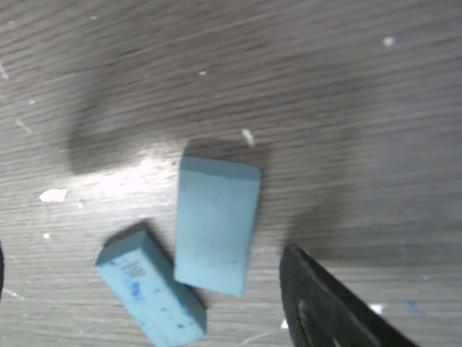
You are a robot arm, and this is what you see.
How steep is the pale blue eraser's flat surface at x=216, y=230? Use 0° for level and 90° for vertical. 4°
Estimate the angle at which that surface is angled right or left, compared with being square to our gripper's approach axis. left by 17°
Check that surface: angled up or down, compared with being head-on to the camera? down
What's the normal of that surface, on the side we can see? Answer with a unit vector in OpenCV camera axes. (-0.04, 0.48, -0.87)
